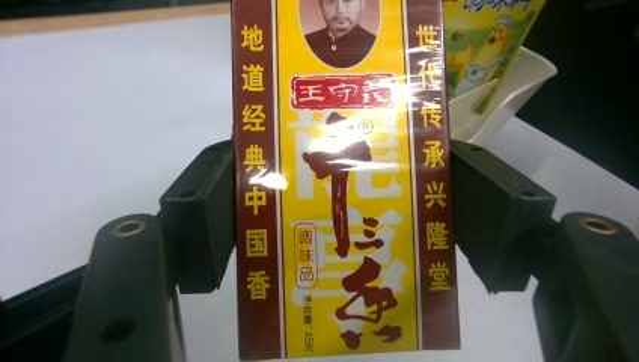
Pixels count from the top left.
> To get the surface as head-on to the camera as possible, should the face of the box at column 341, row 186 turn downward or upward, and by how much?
Turn it down by 3°.
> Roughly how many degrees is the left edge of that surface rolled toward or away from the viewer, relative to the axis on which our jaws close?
Toward by 3°.
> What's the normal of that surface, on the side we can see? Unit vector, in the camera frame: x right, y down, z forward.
[0.06, -0.06, -1.00]
